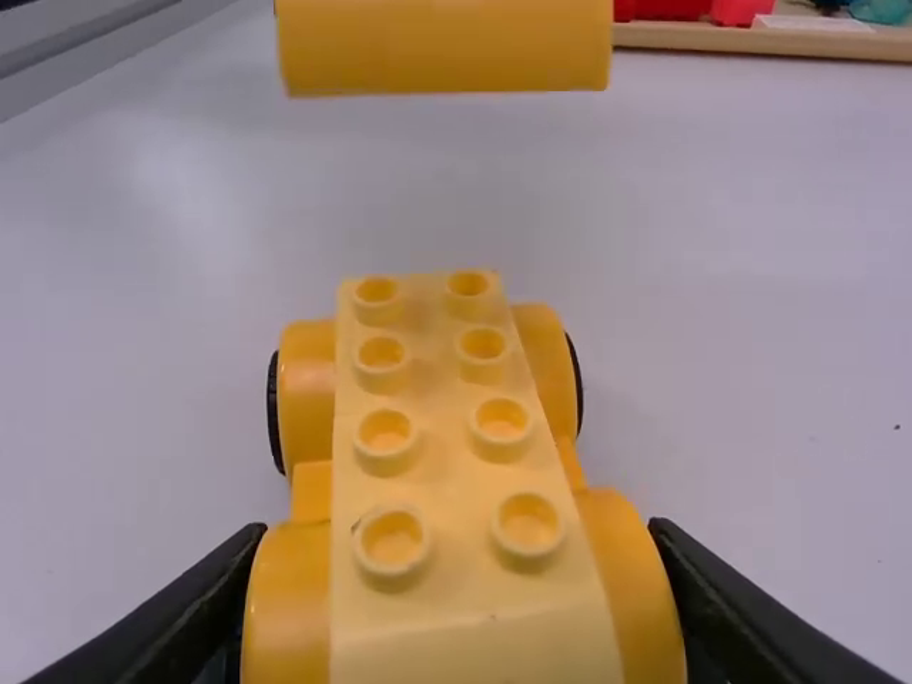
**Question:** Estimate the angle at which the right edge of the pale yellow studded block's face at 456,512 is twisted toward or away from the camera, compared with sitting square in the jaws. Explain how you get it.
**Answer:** Normal (right, down, forward): x=0.01, y=-0.74, z=-0.67
Line between the fingertips: x=1.00, y=-0.01, z=-0.01
Result: 2 degrees away

